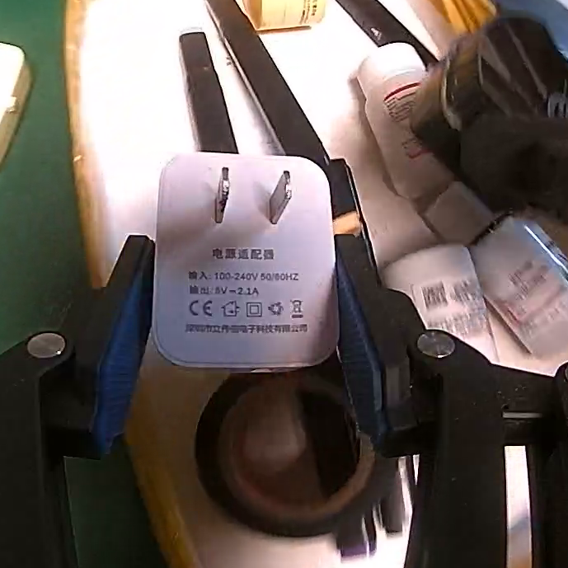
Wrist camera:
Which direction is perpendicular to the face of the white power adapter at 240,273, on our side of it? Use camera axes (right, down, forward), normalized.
(0.12, -0.10, -0.99)
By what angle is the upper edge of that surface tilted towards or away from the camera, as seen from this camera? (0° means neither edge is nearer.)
7 degrees away from the camera
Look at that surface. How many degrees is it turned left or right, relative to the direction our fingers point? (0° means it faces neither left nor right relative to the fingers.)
2 degrees right
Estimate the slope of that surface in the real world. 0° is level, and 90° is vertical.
10 degrees
